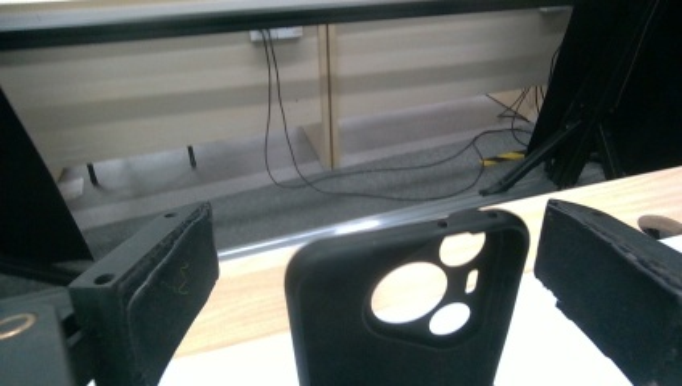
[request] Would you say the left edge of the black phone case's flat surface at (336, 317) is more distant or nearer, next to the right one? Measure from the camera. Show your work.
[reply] Normal (right, down, forward): x=0.24, y=0.44, z=-0.87
Result: nearer
